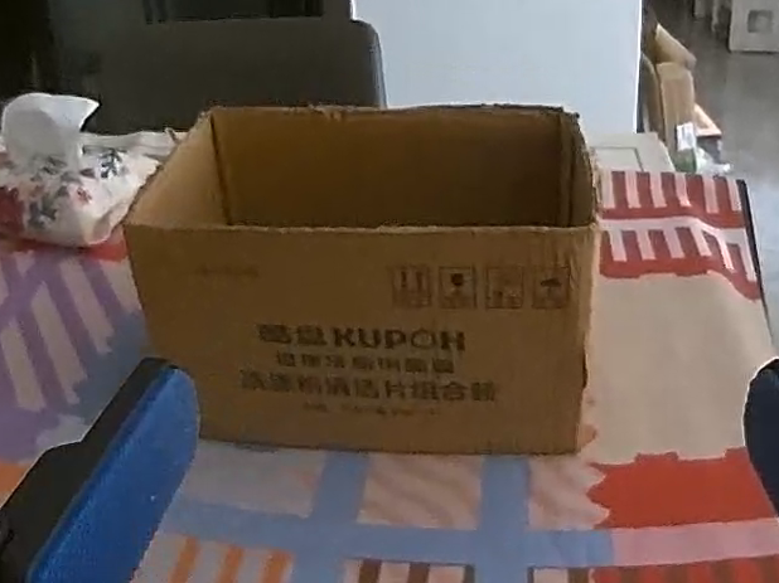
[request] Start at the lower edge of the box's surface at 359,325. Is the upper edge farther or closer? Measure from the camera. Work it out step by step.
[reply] Normal (right, down, forward): [-0.13, 0.59, -0.79]
Result: closer
